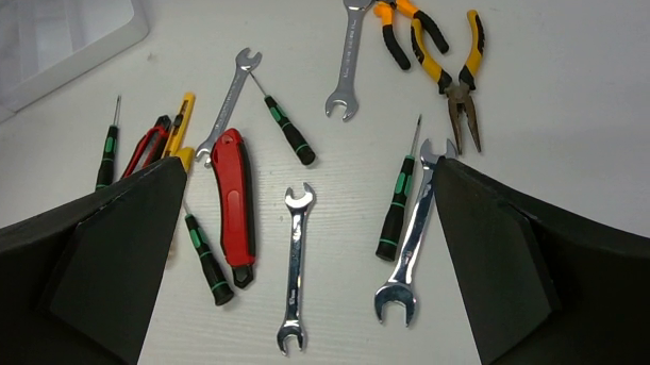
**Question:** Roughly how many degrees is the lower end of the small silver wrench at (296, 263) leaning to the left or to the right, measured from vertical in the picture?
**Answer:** 3° left

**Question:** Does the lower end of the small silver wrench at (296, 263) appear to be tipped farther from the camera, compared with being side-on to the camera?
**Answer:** no

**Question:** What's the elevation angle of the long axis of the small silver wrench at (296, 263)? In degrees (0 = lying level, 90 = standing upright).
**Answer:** 1°

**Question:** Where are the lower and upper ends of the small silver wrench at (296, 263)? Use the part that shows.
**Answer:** (291, 355) and (300, 183)

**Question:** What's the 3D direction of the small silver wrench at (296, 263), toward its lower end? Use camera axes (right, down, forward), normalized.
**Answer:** (-0.03, 0.94, -0.33)

